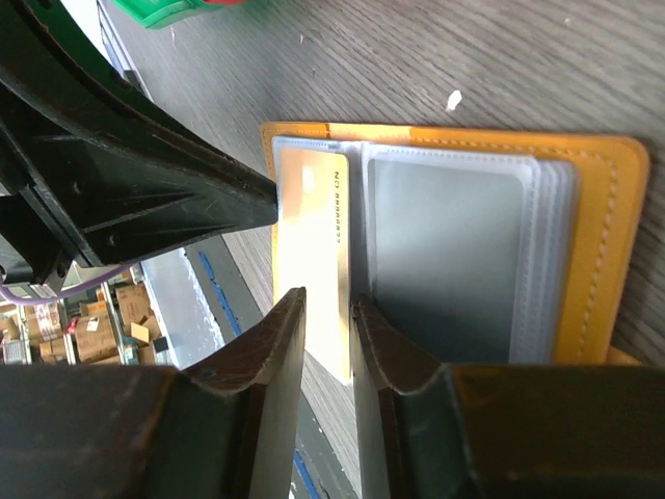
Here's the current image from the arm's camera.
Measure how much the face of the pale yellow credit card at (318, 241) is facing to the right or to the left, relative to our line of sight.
59° to the left

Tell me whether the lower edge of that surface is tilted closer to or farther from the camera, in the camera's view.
farther from the camera

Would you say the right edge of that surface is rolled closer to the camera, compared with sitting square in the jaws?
yes

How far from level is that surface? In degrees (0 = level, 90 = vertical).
3°

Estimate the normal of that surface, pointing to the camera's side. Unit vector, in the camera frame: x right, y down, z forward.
x=-0.83, y=0.18, z=-0.54

